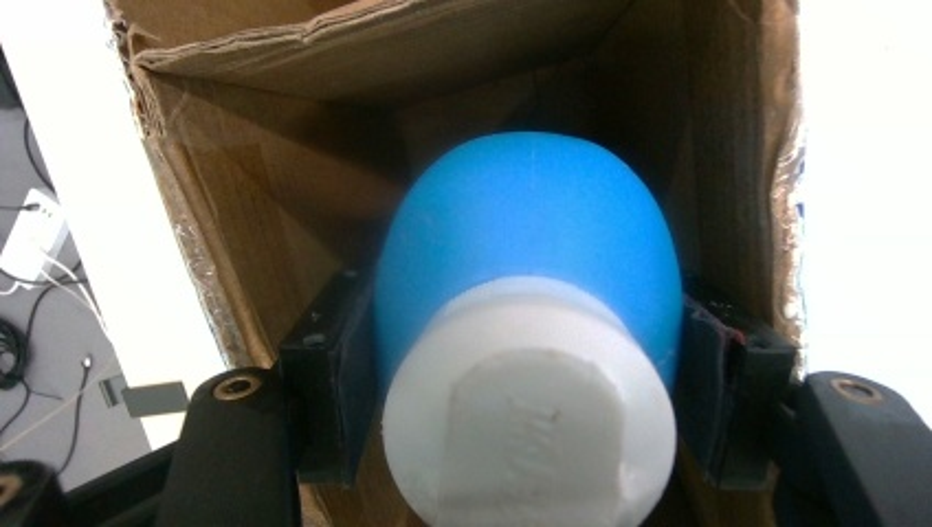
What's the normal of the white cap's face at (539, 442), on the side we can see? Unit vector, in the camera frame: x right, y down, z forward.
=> x=-0.08, y=0.17, z=-0.98
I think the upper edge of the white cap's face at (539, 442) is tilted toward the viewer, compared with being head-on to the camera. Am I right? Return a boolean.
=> True
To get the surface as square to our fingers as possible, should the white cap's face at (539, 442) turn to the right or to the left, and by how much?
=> Turn it 5 degrees to the right.
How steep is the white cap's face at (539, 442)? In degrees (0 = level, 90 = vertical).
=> 6 degrees.
